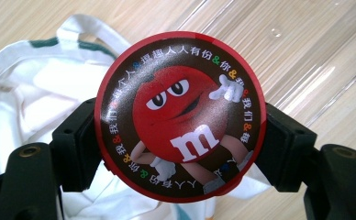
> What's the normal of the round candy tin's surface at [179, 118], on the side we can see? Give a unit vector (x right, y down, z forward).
x=0.07, y=0.08, z=-0.99
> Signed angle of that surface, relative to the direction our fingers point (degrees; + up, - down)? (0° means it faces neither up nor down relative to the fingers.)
13
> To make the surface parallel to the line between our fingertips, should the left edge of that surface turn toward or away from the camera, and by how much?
turn it toward the camera by 1 degree
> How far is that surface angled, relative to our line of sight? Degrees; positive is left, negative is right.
-4
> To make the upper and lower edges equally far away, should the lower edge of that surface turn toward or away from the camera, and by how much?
turn it toward the camera by 7 degrees
